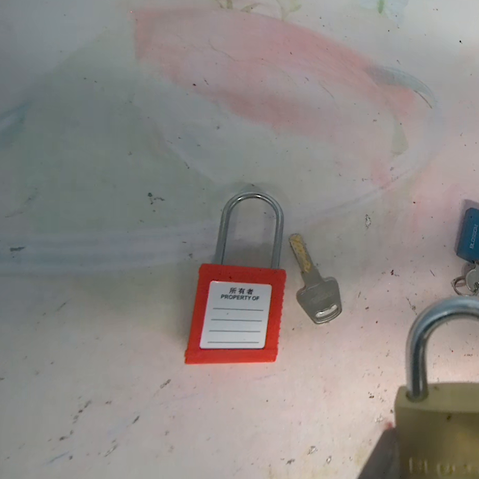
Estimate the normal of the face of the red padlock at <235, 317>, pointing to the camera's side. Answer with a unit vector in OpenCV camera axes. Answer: (-0.08, -0.21, -0.97)
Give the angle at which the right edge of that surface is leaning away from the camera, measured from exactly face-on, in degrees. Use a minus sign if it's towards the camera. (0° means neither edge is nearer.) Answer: -5
